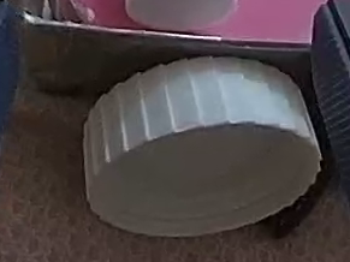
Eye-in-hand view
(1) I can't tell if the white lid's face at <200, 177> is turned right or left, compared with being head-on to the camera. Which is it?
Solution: right
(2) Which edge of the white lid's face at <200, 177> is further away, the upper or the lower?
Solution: the lower edge
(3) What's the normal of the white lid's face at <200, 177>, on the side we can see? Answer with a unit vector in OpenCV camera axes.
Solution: x=0.14, y=0.82, z=-0.56
